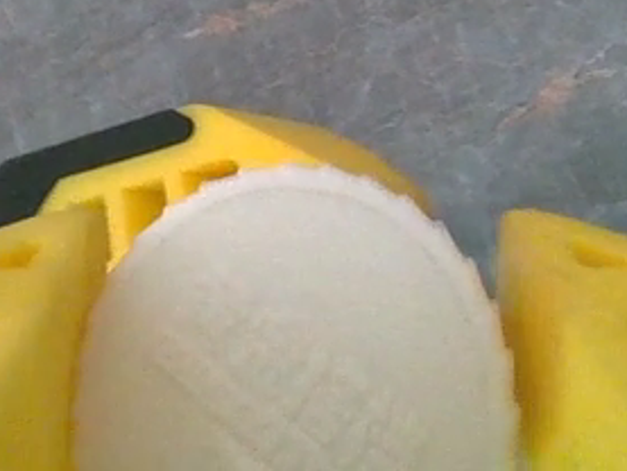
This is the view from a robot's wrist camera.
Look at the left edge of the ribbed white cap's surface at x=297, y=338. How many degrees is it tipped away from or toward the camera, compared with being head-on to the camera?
7° away from the camera.
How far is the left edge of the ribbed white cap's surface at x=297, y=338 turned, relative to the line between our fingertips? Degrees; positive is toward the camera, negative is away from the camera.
-6
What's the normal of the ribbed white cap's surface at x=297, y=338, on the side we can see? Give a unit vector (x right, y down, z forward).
x=-0.10, y=-0.14, z=-0.99
